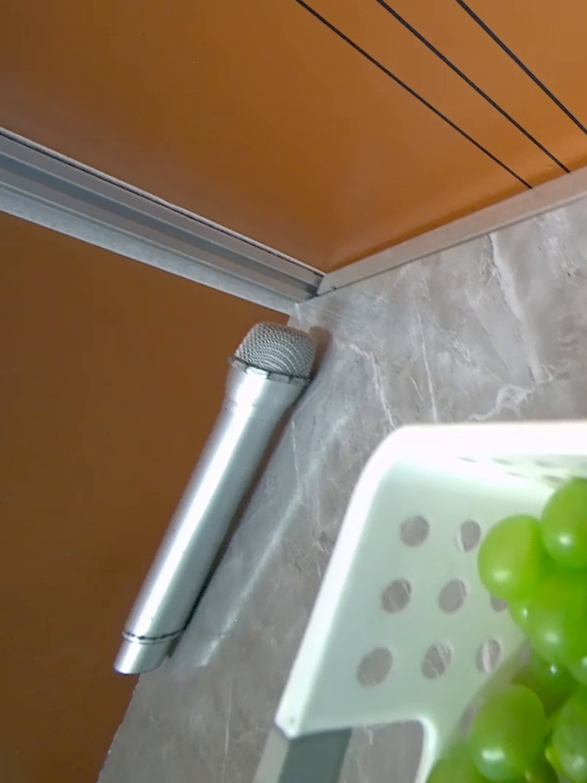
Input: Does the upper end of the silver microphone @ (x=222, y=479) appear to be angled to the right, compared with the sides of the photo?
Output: Yes.
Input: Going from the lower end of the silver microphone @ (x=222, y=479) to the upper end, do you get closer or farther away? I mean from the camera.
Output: Closer.
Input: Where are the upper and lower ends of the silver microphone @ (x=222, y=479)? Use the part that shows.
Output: (x=290, y=327) and (x=134, y=673)
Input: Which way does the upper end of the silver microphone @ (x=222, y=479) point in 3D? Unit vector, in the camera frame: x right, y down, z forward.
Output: [0.32, -0.92, -0.22]
